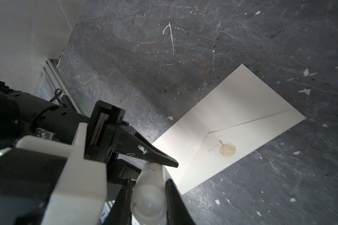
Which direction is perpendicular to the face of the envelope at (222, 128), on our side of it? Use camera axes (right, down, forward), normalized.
x=-0.34, y=-0.06, z=-0.94
